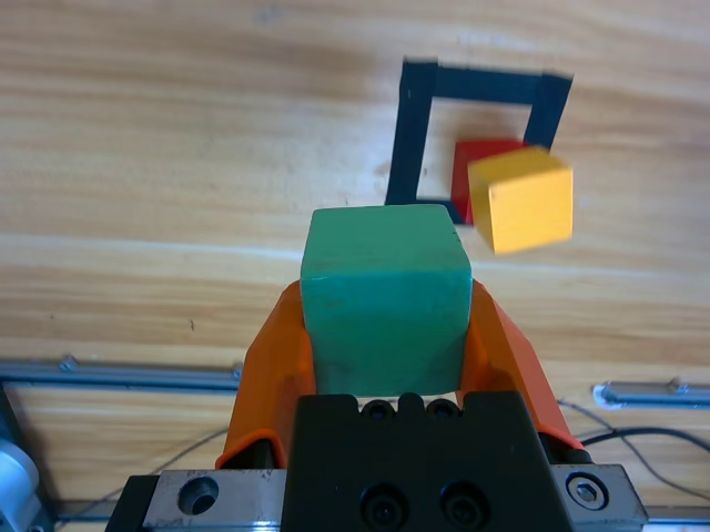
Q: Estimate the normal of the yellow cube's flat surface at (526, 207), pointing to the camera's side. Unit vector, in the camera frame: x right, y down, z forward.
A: [0.02, 0.51, -0.86]
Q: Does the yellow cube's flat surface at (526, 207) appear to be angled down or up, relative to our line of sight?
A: Down
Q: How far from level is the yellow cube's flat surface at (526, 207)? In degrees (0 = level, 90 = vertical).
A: 2 degrees
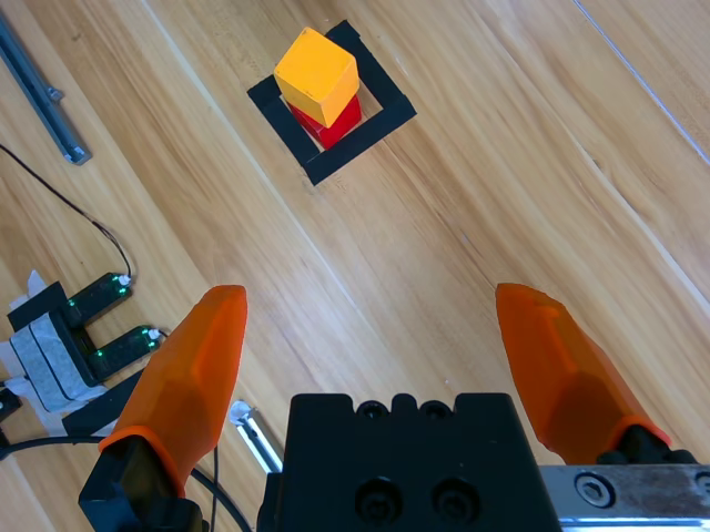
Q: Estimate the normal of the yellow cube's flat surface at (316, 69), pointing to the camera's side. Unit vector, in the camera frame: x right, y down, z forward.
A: [-0.11, -0.09, -0.99]
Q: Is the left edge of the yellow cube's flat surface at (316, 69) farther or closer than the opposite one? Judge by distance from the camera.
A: Farther
